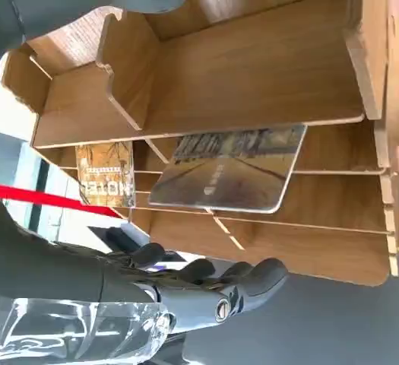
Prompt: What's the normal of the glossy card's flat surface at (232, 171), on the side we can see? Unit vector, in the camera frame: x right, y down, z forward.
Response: [-0.44, -0.65, -0.62]

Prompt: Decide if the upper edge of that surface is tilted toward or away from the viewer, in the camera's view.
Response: away

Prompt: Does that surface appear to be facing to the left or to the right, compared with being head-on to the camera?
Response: left

